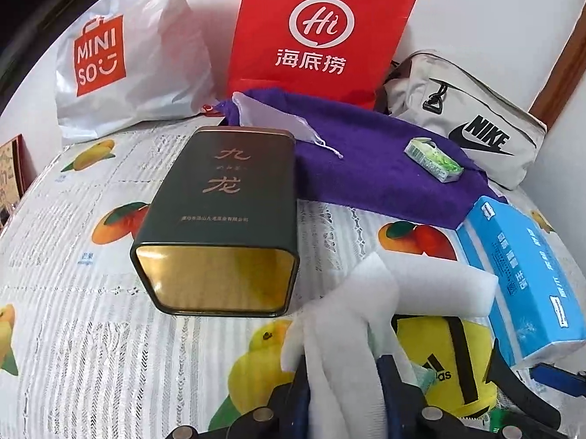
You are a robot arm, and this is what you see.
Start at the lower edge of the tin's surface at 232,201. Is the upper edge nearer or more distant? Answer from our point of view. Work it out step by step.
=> Normal (right, down, forward): (0.15, -0.73, -0.67)
Result: More distant.
